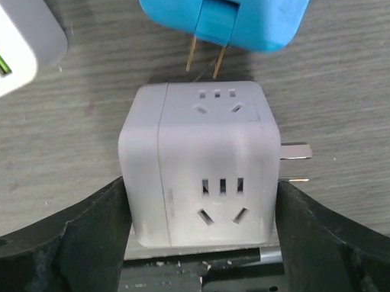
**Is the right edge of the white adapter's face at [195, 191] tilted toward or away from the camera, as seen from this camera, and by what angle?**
toward the camera by 2 deg

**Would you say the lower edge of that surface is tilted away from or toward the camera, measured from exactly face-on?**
away from the camera

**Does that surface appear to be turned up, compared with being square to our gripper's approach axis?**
yes

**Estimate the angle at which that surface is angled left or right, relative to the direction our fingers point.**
right by 1 deg

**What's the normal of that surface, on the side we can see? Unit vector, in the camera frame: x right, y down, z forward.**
[-0.03, 0.48, -0.88]

